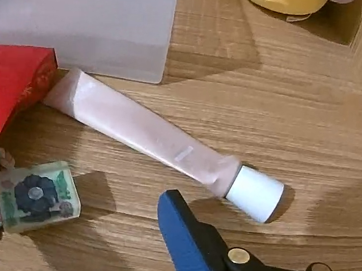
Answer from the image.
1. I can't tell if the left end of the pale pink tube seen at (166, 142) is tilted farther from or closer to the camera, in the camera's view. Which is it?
Farther.
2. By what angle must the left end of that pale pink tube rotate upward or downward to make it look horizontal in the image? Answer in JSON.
{"turn": "down", "degrees": 30}
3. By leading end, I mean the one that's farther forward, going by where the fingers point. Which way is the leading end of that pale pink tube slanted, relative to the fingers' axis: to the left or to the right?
Left.
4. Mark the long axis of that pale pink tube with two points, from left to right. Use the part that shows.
(54, 80) and (275, 207)
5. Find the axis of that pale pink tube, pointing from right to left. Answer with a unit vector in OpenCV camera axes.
[-0.84, -0.45, 0.30]
